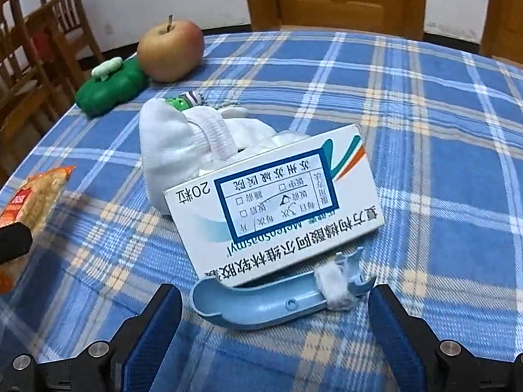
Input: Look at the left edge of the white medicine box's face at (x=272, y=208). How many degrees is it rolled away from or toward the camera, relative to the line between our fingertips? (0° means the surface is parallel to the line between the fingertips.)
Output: 10 degrees toward.
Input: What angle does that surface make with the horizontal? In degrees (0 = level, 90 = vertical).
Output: 47 degrees.
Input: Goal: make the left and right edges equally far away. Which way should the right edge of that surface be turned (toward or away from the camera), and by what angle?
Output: Turn it 9 degrees toward the camera.
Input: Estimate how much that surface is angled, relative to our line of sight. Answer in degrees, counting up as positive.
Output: -7
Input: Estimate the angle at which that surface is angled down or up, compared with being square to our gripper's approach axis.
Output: 8 degrees up.
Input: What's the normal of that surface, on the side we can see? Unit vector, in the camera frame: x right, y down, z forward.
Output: [0.13, 0.07, -0.99]
